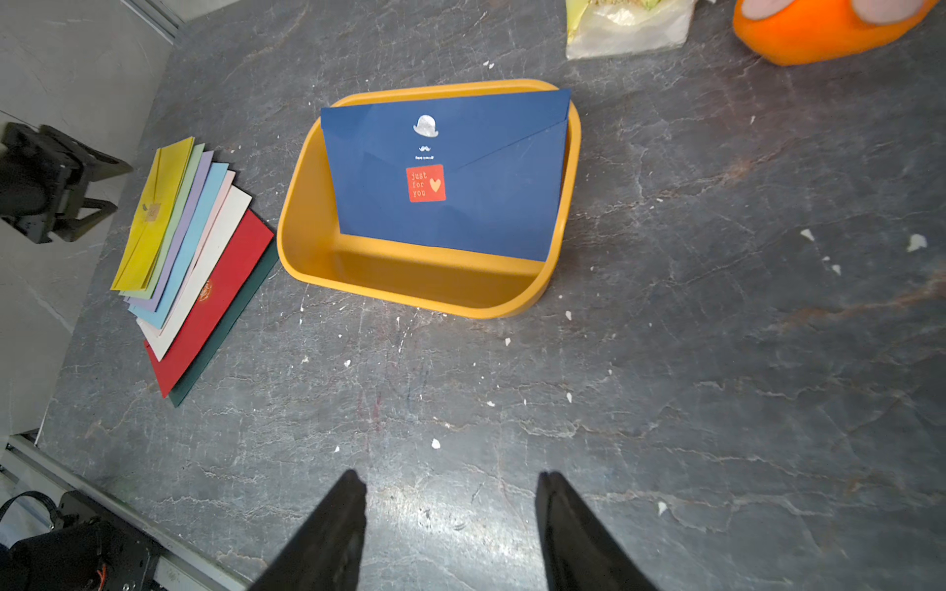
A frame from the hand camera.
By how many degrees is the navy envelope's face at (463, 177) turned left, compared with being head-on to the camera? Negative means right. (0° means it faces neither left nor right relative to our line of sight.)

24

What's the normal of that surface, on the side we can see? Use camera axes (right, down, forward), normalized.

[-0.39, 0.40, -0.83]

